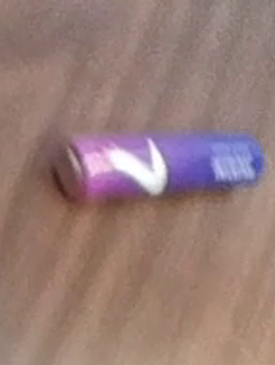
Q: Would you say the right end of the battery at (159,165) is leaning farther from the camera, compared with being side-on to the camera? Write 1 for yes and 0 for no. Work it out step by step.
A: Ends: right (264,159); left (55,176)
Axis, left to right (right, down, forward): (0.80, -0.11, 0.60)
Result: 1
